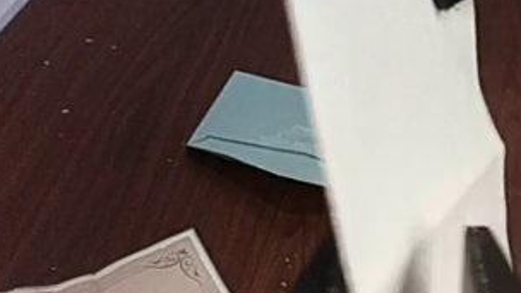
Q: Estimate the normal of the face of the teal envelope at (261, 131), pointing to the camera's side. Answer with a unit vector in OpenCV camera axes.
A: (-0.09, -0.65, -0.76)
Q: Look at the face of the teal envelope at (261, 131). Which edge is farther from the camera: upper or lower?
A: Upper.
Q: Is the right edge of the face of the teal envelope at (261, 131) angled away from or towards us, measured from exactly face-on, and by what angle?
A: Towards by 6°.
